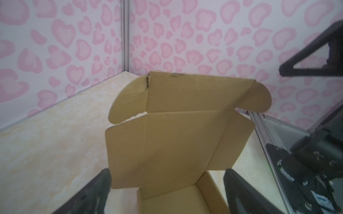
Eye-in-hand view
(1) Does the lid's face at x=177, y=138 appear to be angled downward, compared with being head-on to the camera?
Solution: yes
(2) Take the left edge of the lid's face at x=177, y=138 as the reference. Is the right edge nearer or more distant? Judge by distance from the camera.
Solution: more distant
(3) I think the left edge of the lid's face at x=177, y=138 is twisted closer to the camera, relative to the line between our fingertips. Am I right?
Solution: yes
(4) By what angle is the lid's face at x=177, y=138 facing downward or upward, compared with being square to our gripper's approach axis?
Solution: downward by 8°
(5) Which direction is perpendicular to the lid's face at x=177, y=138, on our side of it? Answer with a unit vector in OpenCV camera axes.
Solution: x=0.32, y=0.54, z=-0.78
